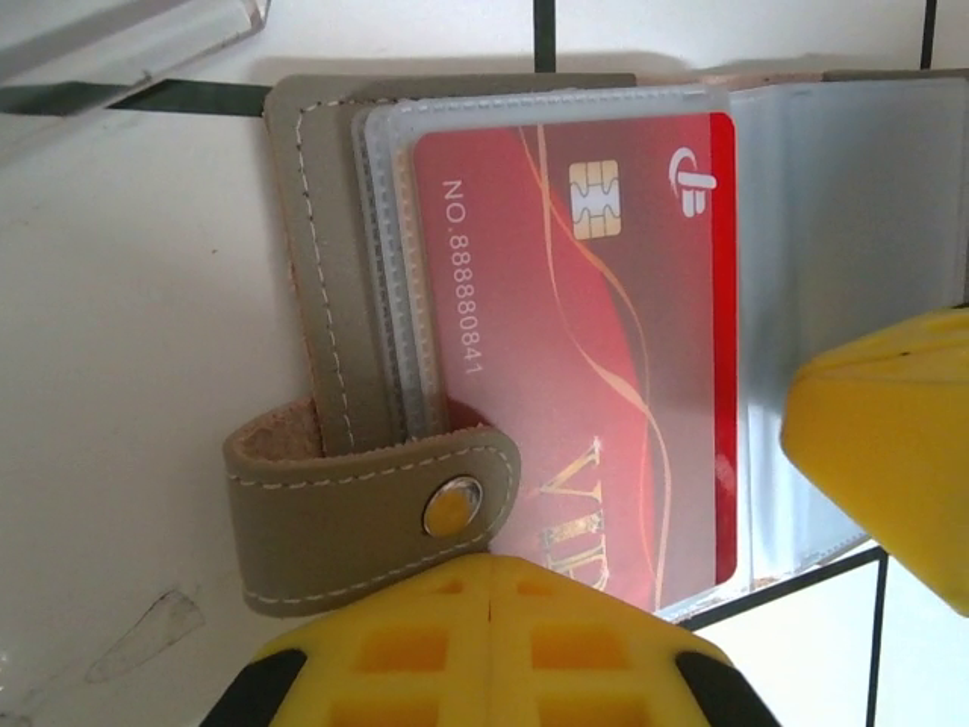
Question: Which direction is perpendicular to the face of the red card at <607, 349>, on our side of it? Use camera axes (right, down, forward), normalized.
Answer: [0.41, 0.16, -0.90]

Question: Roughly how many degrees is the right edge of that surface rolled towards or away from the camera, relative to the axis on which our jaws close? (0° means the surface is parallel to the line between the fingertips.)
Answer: away from the camera by 24°

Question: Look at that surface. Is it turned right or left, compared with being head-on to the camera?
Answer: right

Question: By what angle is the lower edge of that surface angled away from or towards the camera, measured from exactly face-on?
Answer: away from the camera by 10°

